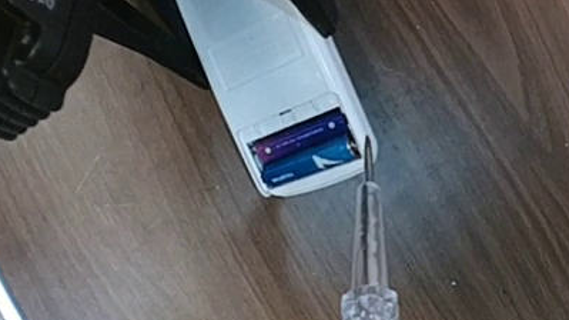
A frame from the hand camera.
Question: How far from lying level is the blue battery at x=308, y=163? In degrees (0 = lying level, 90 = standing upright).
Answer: 29 degrees

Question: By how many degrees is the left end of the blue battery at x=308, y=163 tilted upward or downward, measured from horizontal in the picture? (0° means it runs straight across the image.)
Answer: downward by 20 degrees

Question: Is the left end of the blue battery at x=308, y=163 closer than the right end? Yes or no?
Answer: no

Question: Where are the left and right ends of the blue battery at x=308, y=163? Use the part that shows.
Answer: x=262, y=179 and x=355, y=146

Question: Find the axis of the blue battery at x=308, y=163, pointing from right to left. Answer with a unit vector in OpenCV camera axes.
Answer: x=-0.84, y=0.31, z=0.45

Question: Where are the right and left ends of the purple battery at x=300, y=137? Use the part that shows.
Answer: x=346, y=119 and x=254, y=156

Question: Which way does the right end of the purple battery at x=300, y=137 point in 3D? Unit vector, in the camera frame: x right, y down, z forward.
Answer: x=0.83, y=-0.33, z=-0.45

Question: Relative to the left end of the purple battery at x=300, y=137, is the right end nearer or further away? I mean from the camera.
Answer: nearer

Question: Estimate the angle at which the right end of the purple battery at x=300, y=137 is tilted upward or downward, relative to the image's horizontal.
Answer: upward by 22 degrees

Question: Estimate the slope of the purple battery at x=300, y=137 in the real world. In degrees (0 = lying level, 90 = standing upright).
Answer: 29 degrees

